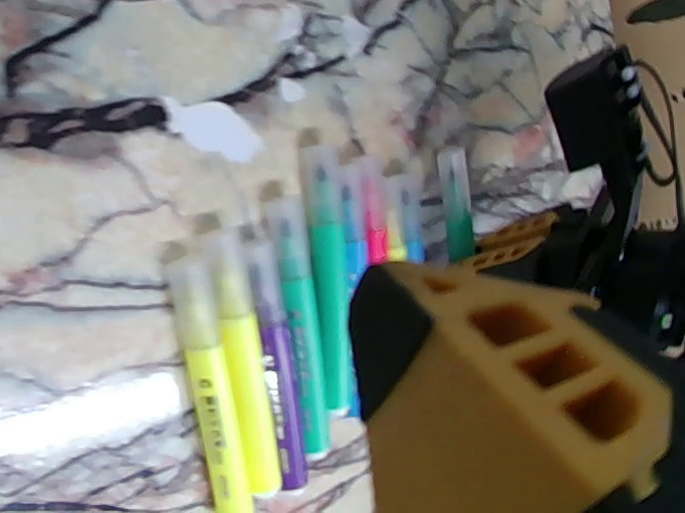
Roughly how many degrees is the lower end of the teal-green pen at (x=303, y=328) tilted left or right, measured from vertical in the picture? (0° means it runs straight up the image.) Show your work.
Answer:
Ends: lower (x=318, y=455); upper (x=282, y=197)
Result: 8 degrees right.
